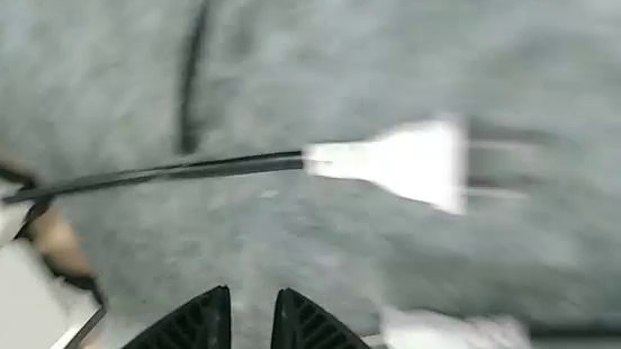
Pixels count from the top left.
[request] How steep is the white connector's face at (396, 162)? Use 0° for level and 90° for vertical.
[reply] 5°
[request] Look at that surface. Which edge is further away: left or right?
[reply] left
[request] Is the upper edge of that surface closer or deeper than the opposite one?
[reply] closer
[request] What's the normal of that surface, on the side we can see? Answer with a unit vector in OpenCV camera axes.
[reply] (-0.31, 0.43, -0.84)
